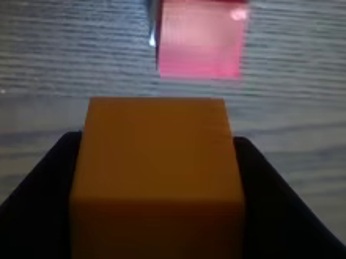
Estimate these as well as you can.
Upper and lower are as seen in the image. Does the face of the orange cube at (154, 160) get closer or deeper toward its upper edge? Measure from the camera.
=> deeper
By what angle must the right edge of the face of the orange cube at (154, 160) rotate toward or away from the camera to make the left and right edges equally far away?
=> turn it 3° toward the camera
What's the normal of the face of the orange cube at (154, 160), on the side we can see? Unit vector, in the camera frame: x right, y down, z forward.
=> [0.05, -0.75, -0.66]
